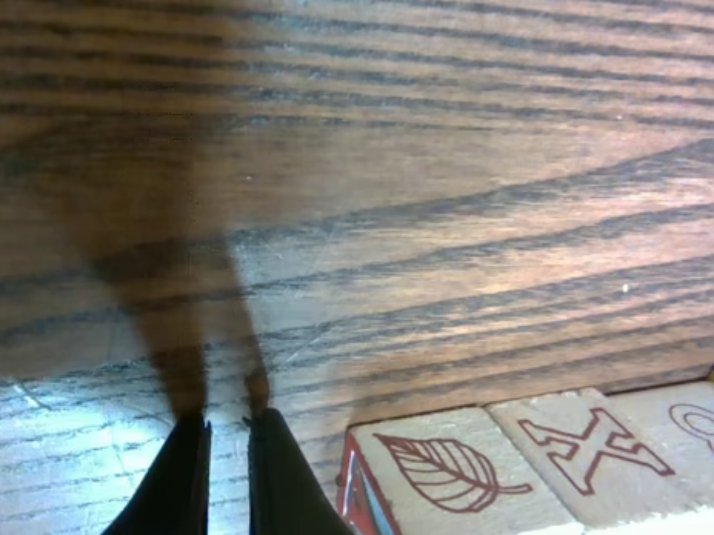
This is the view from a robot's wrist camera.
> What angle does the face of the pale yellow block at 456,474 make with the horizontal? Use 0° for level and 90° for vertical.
87°
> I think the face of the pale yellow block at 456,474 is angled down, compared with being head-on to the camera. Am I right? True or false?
false
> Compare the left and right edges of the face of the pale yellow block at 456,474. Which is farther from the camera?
right
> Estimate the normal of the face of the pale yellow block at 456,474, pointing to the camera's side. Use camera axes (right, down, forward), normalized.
[0.10, -0.88, -0.46]
